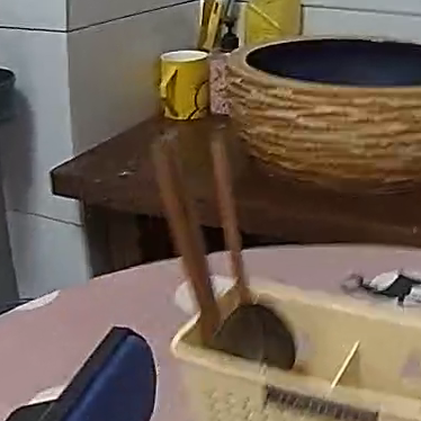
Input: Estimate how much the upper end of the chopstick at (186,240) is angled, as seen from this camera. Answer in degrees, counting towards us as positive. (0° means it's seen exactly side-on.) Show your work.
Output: Ends: upper (158,138); lower (219,340)
Axis, lower to upper (right, down, forward): x=-0.26, y=-0.94, z=-0.23
Result: 15
